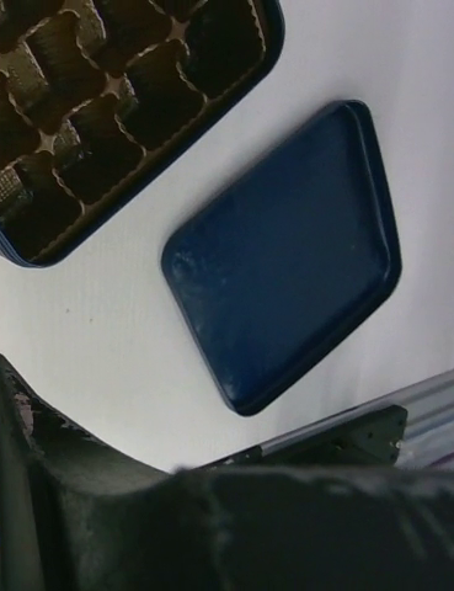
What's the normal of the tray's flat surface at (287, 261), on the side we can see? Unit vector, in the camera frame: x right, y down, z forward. [0.72, 0.30, -0.63]
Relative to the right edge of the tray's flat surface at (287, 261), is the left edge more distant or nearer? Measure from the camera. nearer
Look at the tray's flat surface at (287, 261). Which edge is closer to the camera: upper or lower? upper
